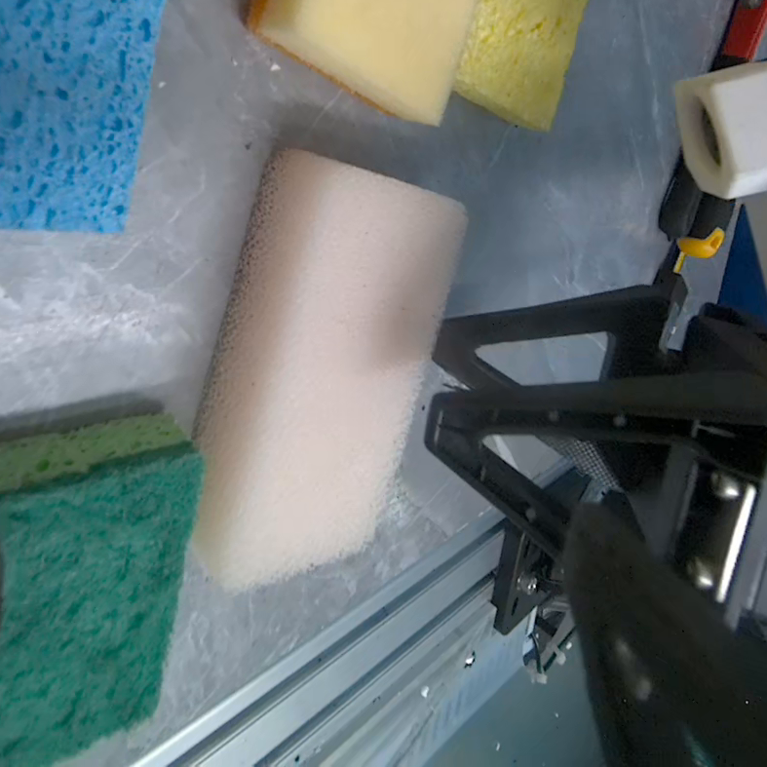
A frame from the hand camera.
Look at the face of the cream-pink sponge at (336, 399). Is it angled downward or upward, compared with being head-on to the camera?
Downward.

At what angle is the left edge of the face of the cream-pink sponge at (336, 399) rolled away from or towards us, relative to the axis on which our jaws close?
Towards us by 39 degrees.

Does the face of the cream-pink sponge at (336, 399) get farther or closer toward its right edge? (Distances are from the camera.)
Farther.

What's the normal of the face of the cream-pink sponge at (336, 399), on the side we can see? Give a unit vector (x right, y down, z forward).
[0.73, 0.38, -0.56]

